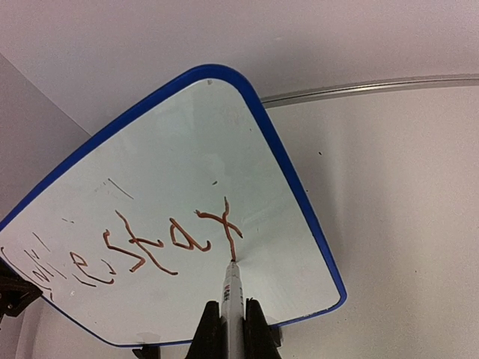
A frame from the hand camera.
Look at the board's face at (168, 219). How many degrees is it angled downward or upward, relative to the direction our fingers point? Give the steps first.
Normal (right, down, forward): (-0.03, 0.53, -0.85)
Fingers: (-0.02, -0.44, 0.90)
Result: 6° downward

